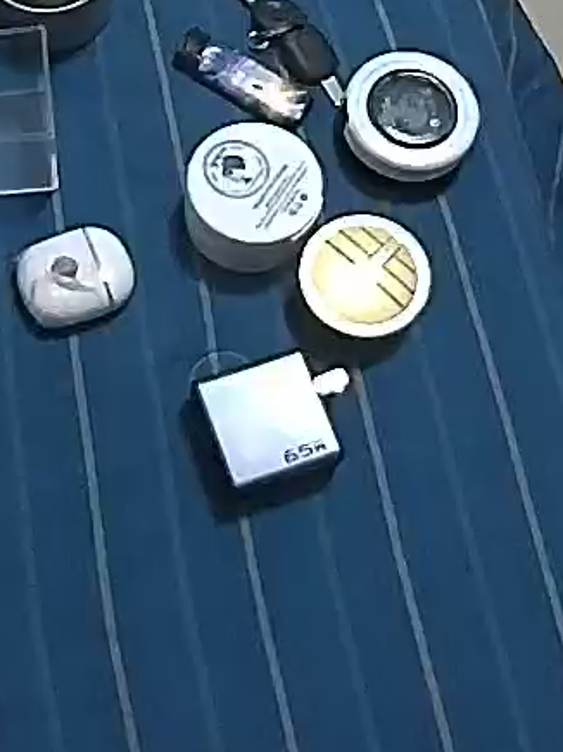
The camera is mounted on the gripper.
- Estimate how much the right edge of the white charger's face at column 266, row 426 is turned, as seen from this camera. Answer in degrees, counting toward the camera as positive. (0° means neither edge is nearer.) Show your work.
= Normal (right, down, forward): x=0.12, y=-0.29, z=-0.95
Result: -6
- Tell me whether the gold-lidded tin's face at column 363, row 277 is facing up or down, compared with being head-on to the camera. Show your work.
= Normal (right, down, forward): x=0.13, y=-0.28, z=-0.95
Result: Up.
